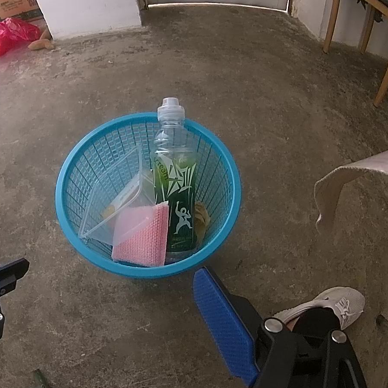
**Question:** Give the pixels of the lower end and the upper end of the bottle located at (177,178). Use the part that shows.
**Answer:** (183,259) and (166,97)

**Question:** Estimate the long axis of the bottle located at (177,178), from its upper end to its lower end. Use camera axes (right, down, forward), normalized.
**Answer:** [0.09, 1.00, 0.00]

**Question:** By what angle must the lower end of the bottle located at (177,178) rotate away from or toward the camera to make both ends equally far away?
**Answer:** Turn it away from the camera by 4 degrees.

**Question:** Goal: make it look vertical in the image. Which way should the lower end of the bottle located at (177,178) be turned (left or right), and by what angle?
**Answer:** Turn it left by 6 degrees.

